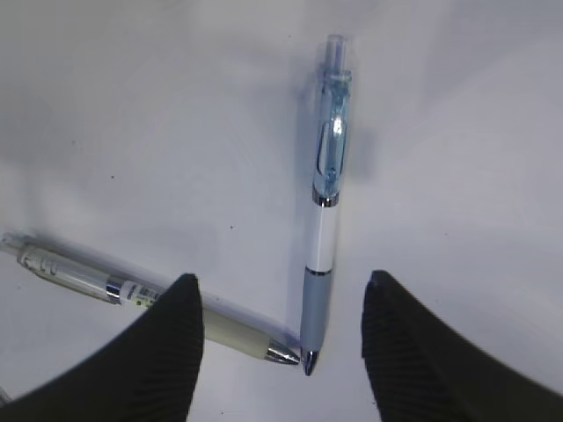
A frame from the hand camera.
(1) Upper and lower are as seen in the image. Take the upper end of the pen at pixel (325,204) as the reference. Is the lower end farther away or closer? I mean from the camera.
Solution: farther away
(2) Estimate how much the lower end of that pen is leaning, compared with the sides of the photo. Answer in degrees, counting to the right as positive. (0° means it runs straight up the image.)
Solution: -6
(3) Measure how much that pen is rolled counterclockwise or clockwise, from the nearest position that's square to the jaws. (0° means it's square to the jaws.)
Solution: CW by 4 degrees
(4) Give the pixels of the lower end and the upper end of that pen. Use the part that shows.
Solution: (308,375) and (342,35)
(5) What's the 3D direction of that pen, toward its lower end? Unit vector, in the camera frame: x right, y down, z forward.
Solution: [-0.07, 0.94, 0.32]
